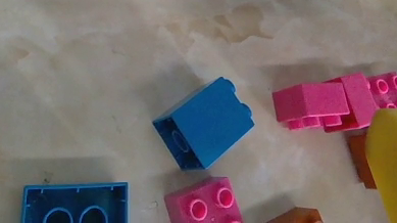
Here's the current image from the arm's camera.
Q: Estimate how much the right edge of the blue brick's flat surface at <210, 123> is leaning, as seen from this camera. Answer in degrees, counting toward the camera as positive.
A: -26
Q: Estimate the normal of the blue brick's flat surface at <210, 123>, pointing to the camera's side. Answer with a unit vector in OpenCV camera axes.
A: [0.40, -0.13, -0.91]
